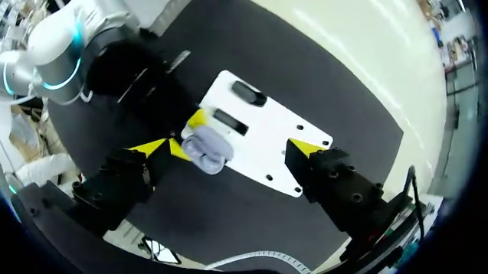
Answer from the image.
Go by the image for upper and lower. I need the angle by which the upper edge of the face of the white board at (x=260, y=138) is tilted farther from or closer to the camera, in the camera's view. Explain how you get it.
Normal (right, down, forward): (0.11, 0.13, -0.99)
Result: Closer by 8°.
